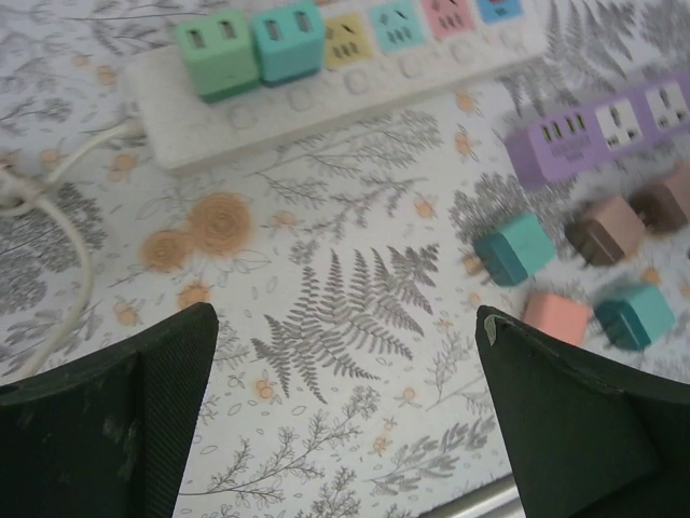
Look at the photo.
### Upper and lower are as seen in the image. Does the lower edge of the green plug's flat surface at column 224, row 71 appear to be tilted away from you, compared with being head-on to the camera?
Yes

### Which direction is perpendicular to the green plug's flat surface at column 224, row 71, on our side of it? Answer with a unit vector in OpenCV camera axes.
(0.36, 0.92, -0.14)

